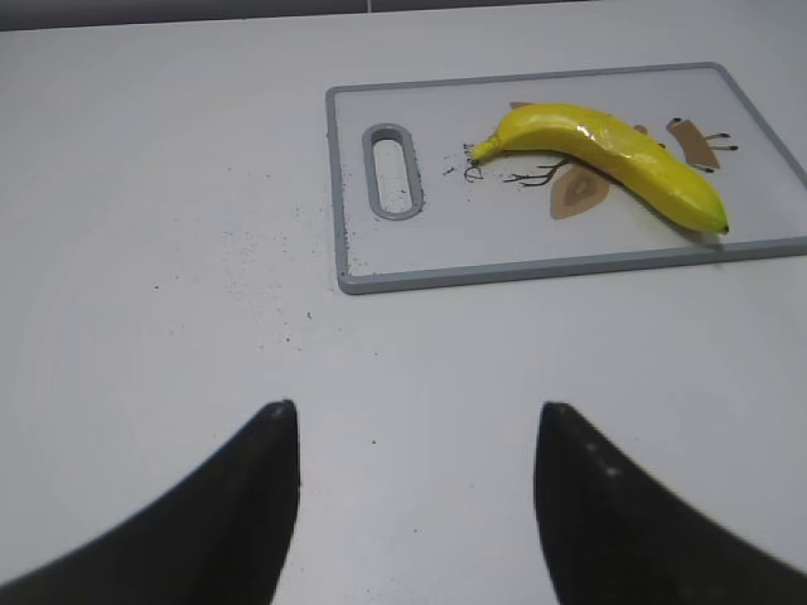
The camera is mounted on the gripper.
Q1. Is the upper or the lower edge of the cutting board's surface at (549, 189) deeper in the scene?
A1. The upper edge

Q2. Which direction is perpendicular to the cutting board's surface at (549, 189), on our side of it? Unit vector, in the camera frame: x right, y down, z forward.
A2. x=-0.03, y=-0.60, z=-0.80

